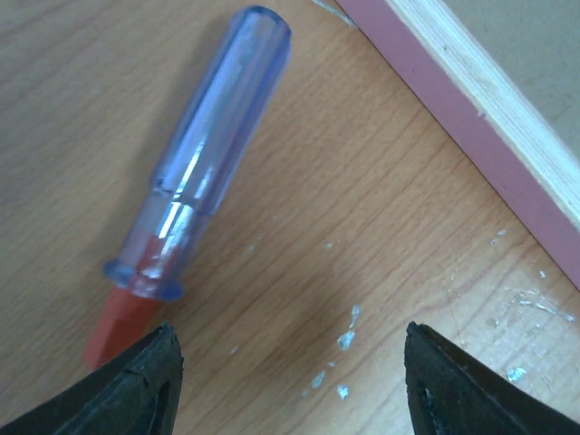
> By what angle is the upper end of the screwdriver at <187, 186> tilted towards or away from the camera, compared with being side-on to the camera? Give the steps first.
Ends: upper <272, 11>; lower <100, 370>
Axis, lower to upper (right, down, forward): (0.40, -0.91, 0.12)
Result: away by 6°
